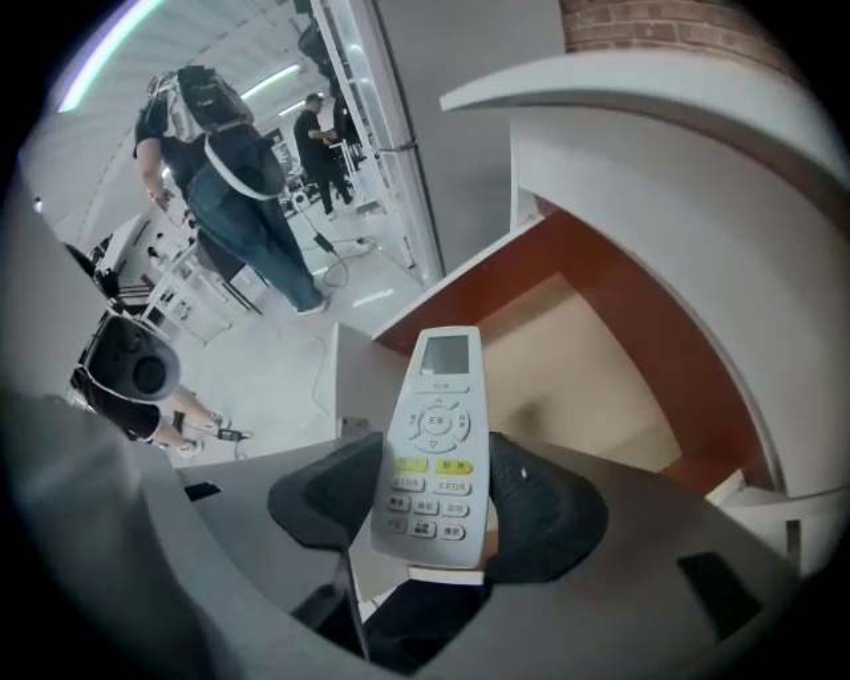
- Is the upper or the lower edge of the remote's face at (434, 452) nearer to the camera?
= the lower edge
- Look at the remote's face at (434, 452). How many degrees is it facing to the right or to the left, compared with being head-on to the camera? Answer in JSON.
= {"direction": "left", "degrees": 9}
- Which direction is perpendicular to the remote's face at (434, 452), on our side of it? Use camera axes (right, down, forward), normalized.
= x=-0.19, y=-0.66, z=-0.72
